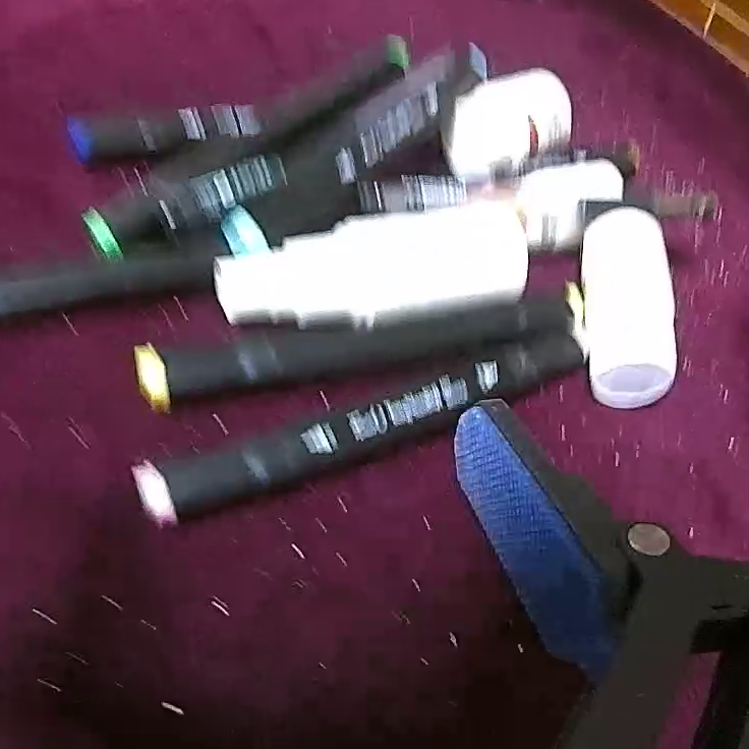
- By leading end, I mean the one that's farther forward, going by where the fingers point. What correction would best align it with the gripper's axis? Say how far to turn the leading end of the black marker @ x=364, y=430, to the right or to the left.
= Turn it to the left by 73 degrees.
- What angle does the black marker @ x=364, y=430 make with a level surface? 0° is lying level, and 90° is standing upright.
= 1 degree.
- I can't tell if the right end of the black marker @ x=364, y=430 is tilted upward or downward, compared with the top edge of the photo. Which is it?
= Upward.
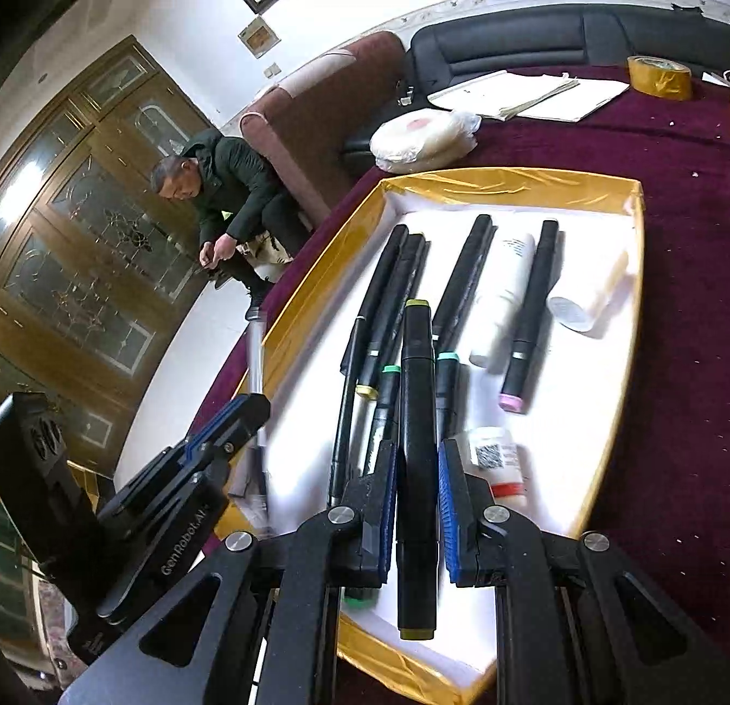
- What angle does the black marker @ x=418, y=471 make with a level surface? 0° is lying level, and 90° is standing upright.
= 4 degrees.
